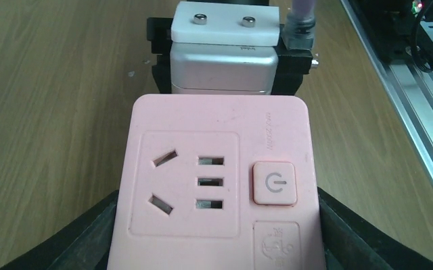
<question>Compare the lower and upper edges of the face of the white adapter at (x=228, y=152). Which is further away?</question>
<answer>upper</answer>
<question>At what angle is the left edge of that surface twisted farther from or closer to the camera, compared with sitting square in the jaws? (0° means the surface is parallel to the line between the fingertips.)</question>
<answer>1 deg farther</answer>
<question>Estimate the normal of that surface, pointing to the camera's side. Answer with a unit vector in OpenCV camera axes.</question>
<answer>[-0.02, -0.32, -0.95]</answer>
